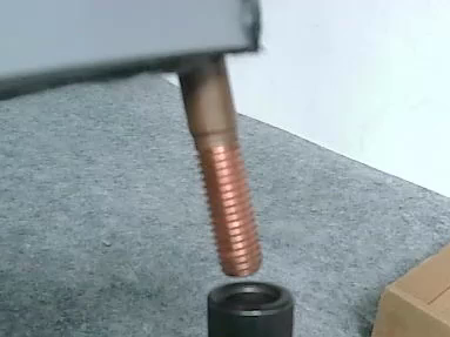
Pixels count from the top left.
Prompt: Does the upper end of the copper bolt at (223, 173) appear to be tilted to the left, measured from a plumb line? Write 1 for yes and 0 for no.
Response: 1

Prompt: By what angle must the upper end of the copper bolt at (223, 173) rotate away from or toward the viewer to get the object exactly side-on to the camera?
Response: turn it 8° away from the viewer

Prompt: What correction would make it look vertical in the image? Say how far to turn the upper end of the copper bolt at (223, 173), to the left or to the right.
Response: turn it 11° to the right

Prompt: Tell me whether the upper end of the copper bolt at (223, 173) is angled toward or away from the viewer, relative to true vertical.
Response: away from the viewer

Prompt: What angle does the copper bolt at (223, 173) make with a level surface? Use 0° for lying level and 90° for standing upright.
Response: 69°

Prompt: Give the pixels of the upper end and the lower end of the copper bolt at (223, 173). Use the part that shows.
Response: (201, 60) and (243, 276)

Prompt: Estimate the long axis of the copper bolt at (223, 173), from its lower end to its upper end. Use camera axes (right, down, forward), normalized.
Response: x=-0.18, y=-0.98, z=-0.13

